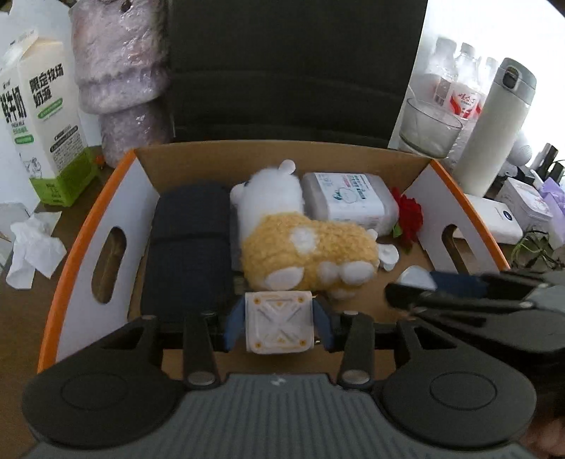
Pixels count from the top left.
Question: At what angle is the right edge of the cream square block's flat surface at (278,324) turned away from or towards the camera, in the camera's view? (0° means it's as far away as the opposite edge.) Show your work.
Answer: Normal (right, down, forward): x=0.01, y=-0.28, z=-0.96
Result: 0°

